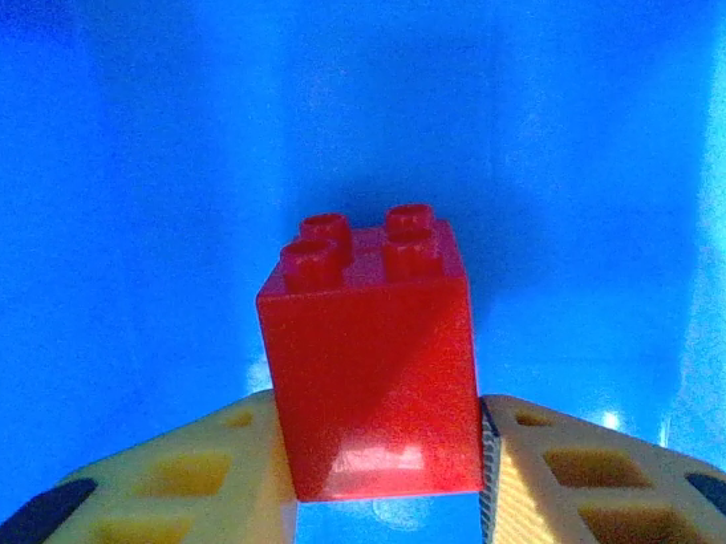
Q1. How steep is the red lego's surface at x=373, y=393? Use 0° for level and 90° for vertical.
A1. 5 degrees

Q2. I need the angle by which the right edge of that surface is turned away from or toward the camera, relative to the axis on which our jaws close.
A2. 1 degree toward

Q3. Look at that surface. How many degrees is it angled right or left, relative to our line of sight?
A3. 3 degrees left

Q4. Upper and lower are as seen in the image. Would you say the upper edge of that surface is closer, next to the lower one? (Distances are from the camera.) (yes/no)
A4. Yes

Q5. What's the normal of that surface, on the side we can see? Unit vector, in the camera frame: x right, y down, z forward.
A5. (-0.06, 0.33, -0.94)

